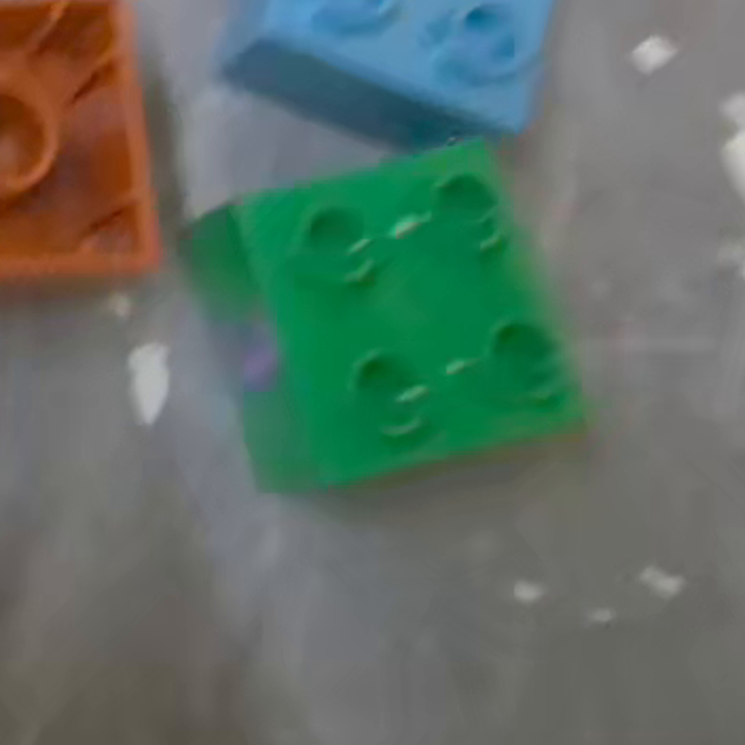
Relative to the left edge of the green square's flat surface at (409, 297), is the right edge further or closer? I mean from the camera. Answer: Further.
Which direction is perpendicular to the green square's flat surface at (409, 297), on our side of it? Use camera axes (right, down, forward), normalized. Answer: x=0.40, y=-0.12, z=-0.91
